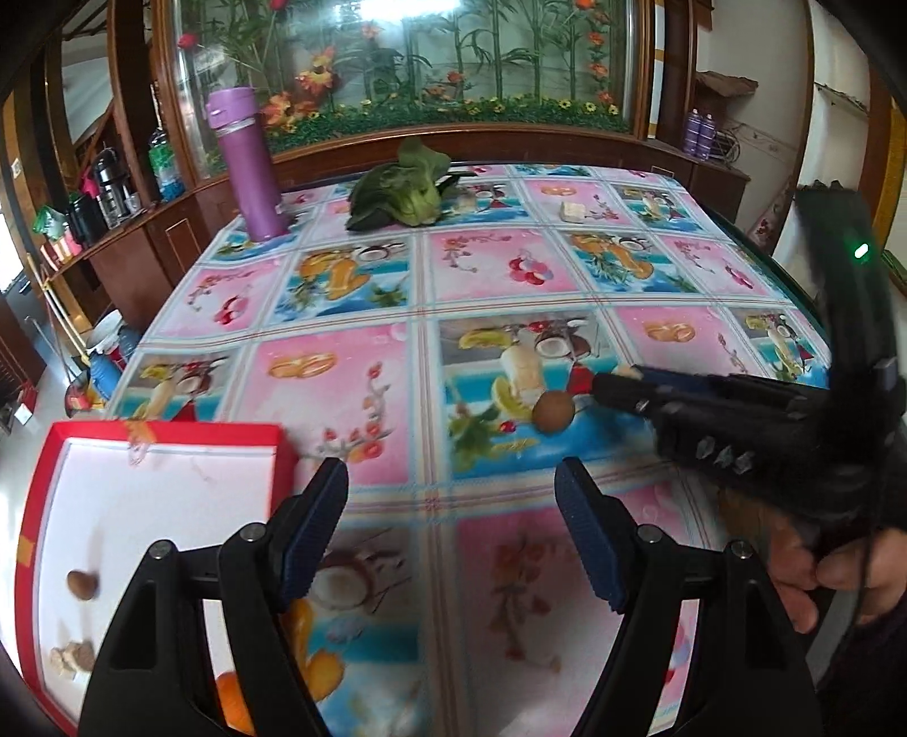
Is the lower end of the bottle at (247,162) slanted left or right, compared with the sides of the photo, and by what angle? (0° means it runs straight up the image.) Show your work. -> Ends: lower (272,239); upper (228,85)
Result: right by 16°
